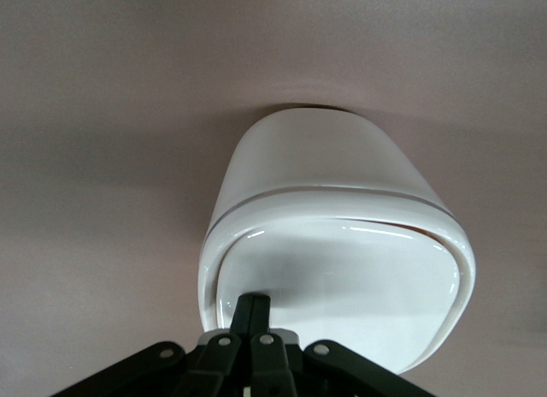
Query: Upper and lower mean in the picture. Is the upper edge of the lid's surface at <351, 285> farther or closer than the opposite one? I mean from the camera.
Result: Closer
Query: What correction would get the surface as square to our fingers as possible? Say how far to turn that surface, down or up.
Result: Turn it up by 25 deg
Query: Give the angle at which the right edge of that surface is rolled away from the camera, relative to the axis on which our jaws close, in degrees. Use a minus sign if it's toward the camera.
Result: -1
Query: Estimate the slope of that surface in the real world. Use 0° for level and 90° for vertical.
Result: 0 deg
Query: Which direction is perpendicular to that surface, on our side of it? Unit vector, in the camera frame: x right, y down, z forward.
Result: [-0.02, 0.55, -0.83]
